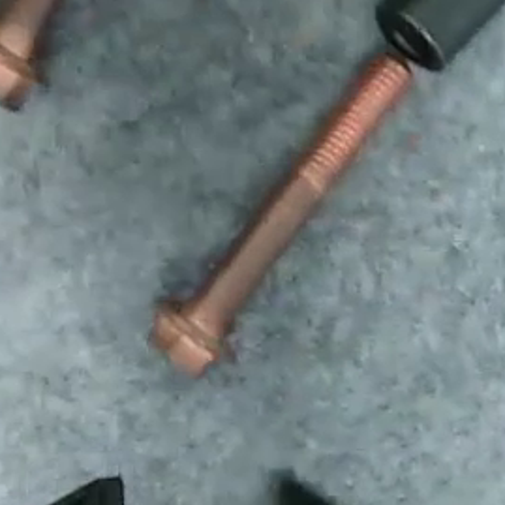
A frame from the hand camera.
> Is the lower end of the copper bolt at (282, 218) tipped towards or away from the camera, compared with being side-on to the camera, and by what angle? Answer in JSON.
{"direction": "towards", "degrees": 7}
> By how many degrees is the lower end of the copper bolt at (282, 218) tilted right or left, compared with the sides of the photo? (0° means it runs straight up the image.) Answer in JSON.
{"direction": "left", "degrees": 37}
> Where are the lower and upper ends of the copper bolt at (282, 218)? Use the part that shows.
(173, 363) and (402, 59)
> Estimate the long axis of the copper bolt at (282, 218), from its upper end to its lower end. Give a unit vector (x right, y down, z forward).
(-0.60, 0.80, -0.06)
